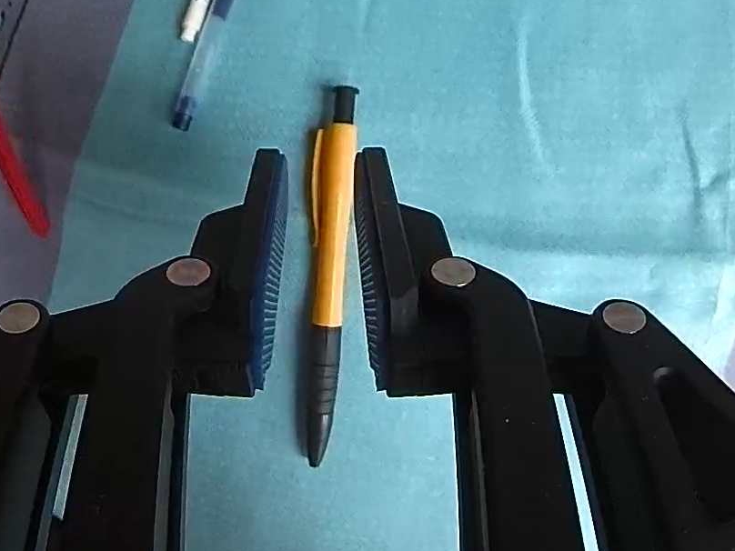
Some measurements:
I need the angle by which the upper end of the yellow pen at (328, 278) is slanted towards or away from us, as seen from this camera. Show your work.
Ends: upper (339, 85); lower (316, 466)
Axis, lower to upper (right, down, forward): x=0.04, y=-1.00, z=-0.06
Result: 4 deg towards
